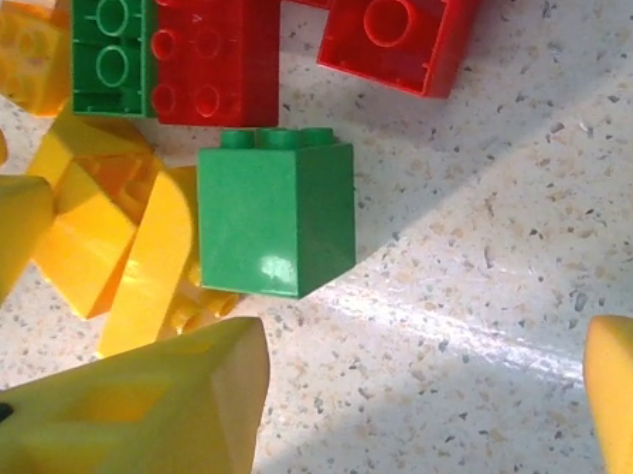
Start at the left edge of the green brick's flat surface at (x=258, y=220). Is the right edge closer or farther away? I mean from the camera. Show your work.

Normal (right, down, forward): x=-0.50, y=0.21, z=-0.84
Result: closer

